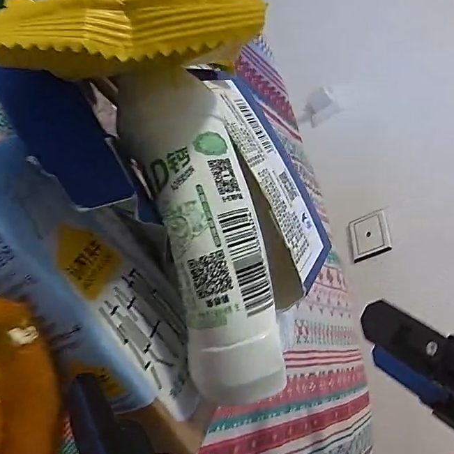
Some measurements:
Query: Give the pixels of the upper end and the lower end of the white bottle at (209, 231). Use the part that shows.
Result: (151, 65) and (243, 404)
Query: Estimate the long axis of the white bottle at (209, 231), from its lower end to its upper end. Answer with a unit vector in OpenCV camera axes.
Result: x=-0.26, y=-0.96, z=-0.07
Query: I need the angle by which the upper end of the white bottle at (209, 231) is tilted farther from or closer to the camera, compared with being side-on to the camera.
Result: closer by 5 deg
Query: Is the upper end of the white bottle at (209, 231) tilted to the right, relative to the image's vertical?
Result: no
